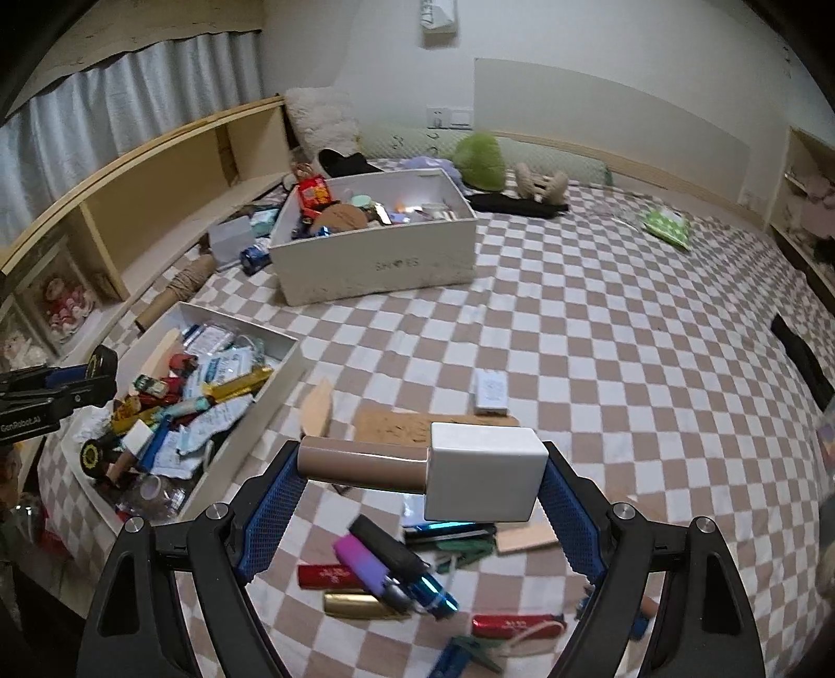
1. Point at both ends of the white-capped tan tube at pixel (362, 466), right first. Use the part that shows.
(427, 473) and (297, 456)
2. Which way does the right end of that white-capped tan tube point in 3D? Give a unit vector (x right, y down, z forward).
x=0.99, y=0.04, z=-0.13
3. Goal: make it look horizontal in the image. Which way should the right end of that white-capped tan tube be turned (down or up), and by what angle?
Turn it 7 degrees up.
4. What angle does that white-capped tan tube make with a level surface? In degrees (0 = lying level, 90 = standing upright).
0 degrees.
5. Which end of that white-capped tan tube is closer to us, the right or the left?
Right.
